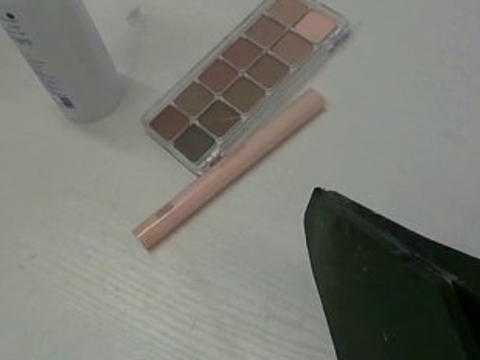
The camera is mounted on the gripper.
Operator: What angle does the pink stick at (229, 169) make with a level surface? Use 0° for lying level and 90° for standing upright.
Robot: 1°.
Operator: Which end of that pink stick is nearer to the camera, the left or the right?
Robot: Left.
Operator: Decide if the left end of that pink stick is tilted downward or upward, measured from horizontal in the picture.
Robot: Down.
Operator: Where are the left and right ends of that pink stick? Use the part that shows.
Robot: (140, 242) and (321, 94)
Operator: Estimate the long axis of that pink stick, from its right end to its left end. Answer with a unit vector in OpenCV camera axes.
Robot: (-0.75, 0.62, -0.21)
